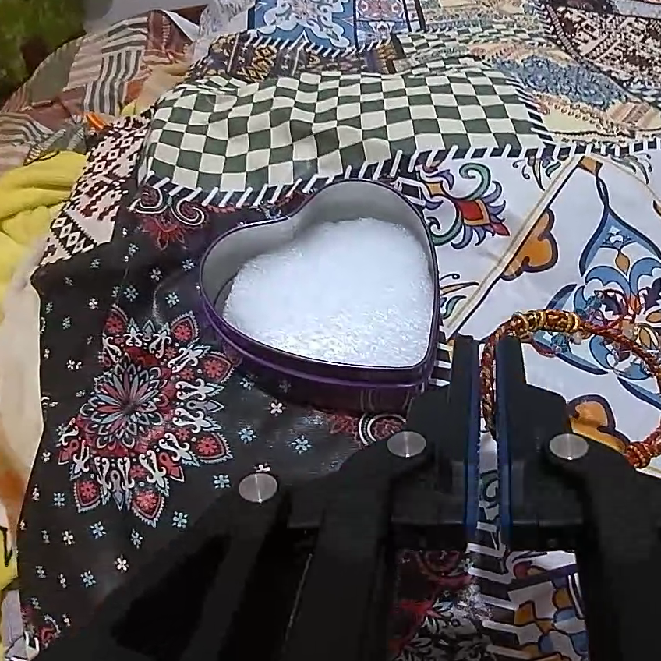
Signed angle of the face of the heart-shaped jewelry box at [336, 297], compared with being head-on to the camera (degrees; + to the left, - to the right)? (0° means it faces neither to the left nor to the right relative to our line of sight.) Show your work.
Normal (right, down, forward): [-0.11, -0.50, -0.86]
Result: 6
